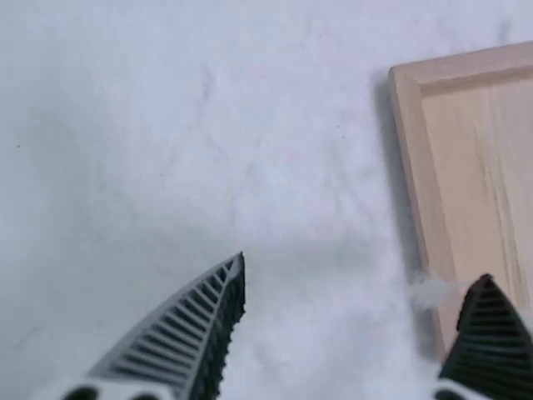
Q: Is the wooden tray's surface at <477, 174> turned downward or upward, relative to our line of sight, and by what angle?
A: 8 deg up.
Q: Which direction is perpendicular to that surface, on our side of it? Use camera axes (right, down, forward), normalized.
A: [-0.12, -0.08, -0.99]
